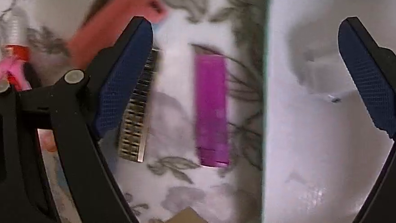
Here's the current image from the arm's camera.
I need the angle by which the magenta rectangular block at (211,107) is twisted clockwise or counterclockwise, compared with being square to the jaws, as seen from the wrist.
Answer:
1° counterclockwise
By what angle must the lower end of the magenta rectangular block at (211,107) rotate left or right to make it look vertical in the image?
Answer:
0°
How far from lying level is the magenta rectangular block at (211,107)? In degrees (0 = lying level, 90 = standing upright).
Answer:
1°
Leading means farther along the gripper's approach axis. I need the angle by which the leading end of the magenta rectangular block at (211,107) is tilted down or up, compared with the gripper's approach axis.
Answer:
50° up
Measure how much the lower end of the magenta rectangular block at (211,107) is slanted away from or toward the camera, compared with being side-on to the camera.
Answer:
9° away
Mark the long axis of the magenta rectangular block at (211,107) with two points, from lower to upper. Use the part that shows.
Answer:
(212,168) and (211,45)
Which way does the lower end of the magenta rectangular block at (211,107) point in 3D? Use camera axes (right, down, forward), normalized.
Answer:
[-0.01, 0.99, 0.16]
